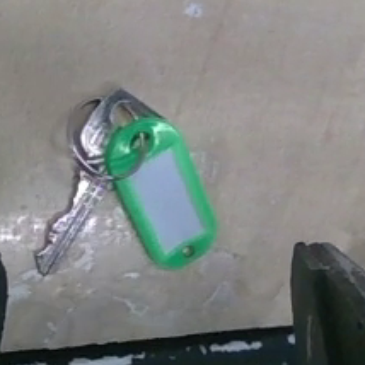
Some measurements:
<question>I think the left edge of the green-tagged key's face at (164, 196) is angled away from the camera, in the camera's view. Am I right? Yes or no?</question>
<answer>no</answer>
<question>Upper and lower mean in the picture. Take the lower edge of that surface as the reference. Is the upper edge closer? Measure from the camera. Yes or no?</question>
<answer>yes</answer>
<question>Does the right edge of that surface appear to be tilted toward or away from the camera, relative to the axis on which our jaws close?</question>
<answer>away</answer>
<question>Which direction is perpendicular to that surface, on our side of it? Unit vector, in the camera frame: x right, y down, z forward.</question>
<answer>x=0.44, y=0.32, z=-0.84</answer>
